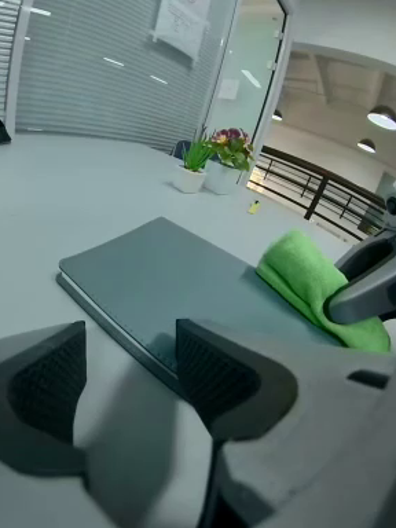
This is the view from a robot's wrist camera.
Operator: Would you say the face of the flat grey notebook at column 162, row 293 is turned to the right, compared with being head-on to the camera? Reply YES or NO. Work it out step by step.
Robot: Normal (right, down, forward): (0.38, -0.75, -0.54)
Result: YES
